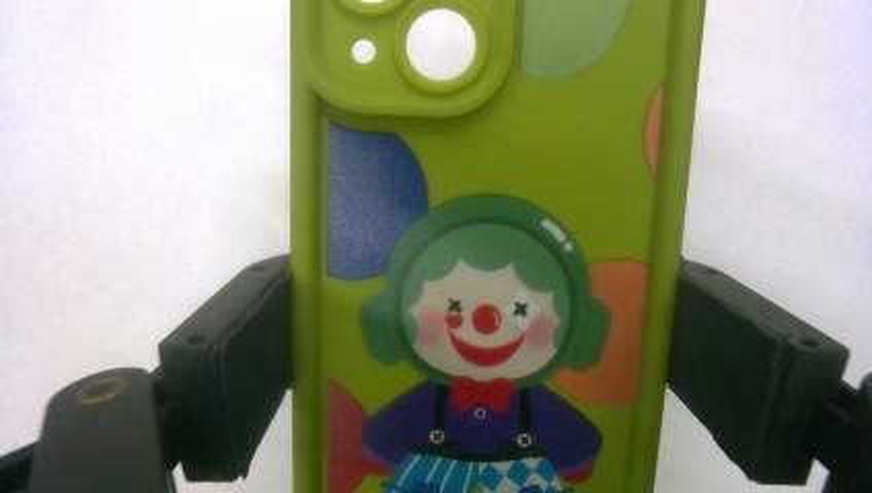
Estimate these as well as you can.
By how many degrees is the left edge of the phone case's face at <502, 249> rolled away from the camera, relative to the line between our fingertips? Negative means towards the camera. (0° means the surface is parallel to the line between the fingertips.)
1
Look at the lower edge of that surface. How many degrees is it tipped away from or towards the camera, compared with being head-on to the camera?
8 degrees away from the camera.
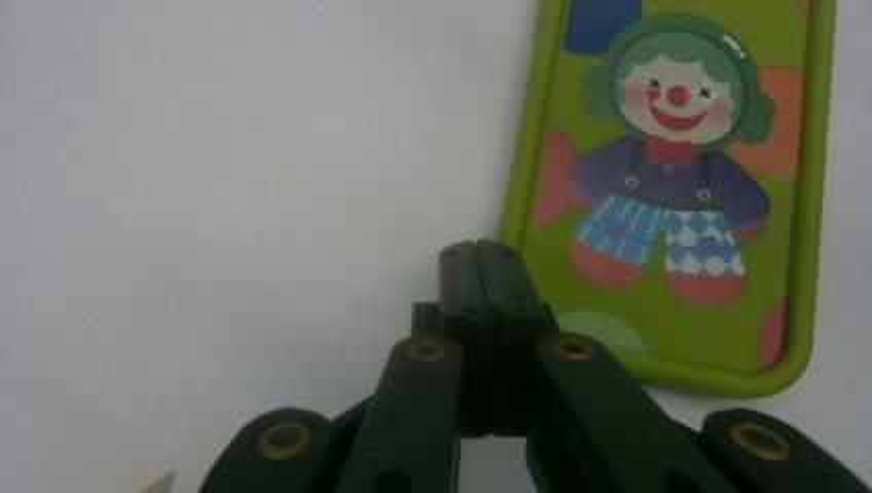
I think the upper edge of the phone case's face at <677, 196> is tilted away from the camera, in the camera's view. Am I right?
Yes.
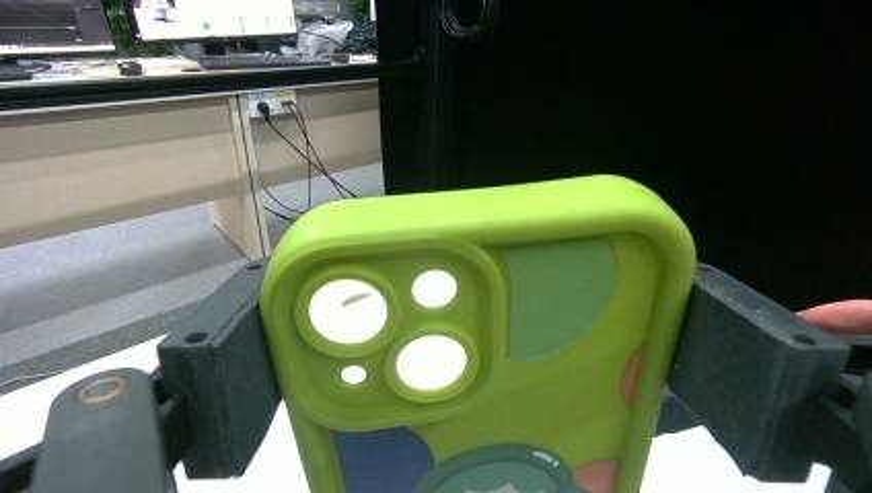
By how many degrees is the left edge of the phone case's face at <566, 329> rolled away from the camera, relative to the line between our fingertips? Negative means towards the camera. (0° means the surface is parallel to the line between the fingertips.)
-6
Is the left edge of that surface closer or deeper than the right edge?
Closer.
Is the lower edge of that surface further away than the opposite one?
Yes.
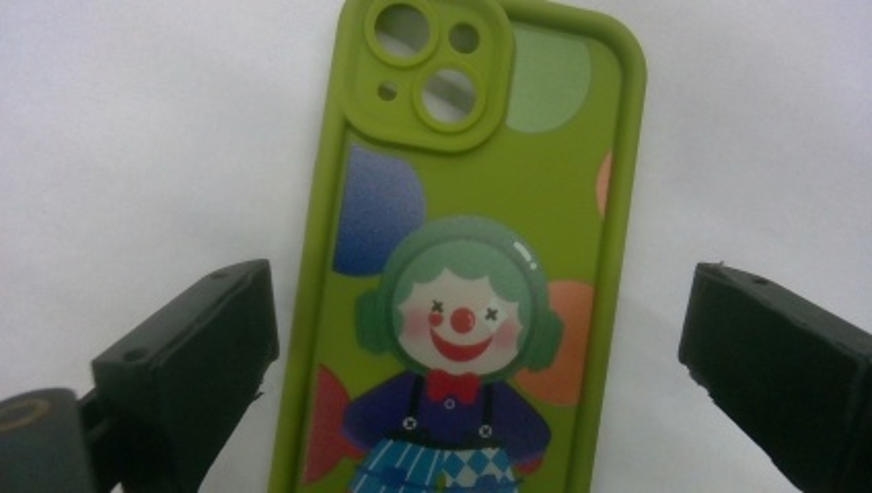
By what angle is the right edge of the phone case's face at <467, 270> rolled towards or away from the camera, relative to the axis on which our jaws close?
5 degrees away from the camera.
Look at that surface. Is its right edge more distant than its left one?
Yes.
